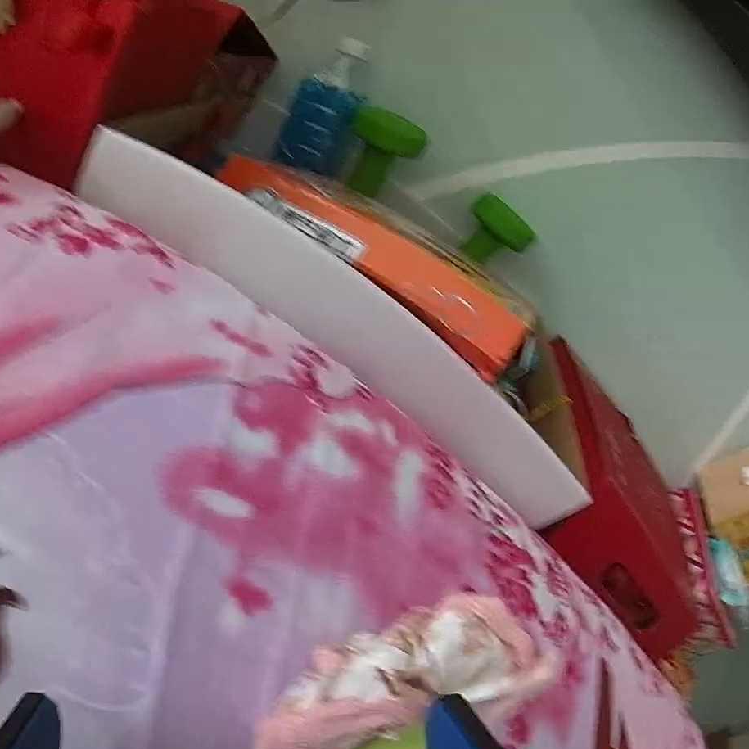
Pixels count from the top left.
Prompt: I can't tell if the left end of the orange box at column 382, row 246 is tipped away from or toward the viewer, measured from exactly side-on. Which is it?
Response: Away

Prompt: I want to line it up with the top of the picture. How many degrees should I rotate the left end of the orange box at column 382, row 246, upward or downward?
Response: Turn it down by 33°

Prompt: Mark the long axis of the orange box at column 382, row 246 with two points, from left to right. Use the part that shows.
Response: column 226, row 160 and column 522, row 355

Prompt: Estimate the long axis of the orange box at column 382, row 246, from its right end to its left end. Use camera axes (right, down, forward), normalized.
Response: x=-0.76, y=-0.62, z=0.18

